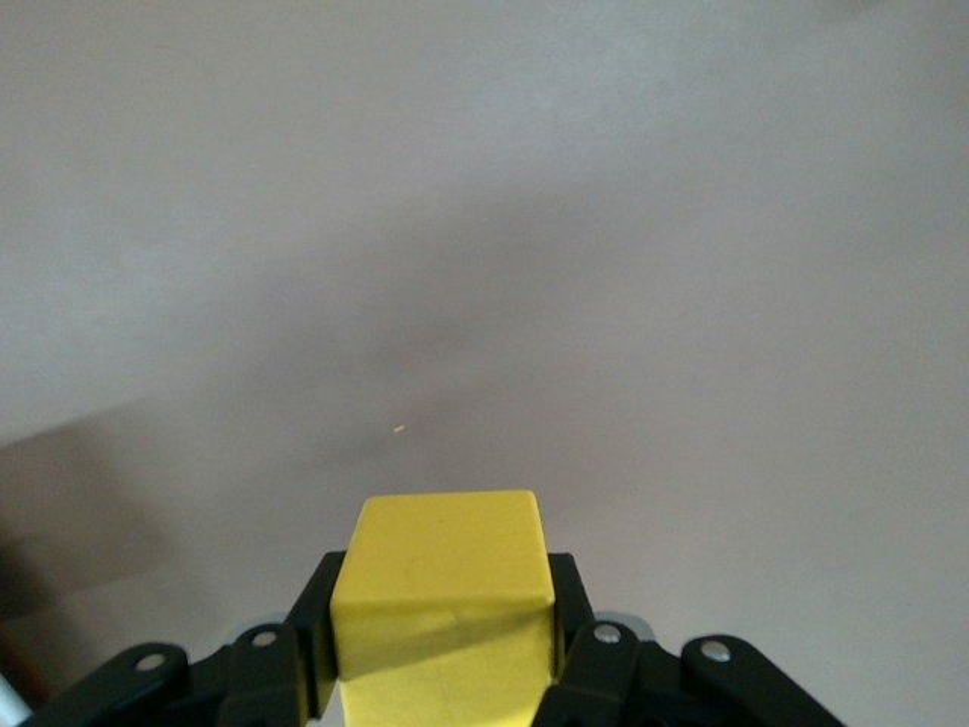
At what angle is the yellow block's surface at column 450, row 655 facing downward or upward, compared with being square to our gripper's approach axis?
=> down by 9 degrees
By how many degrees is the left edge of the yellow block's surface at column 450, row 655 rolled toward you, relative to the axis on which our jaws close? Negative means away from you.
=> 0
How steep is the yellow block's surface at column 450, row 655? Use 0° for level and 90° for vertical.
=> 6 degrees
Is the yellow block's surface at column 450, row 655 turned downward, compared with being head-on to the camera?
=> yes
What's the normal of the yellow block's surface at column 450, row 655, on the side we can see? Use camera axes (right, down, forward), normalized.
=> x=0.00, y=0.26, z=-0.97
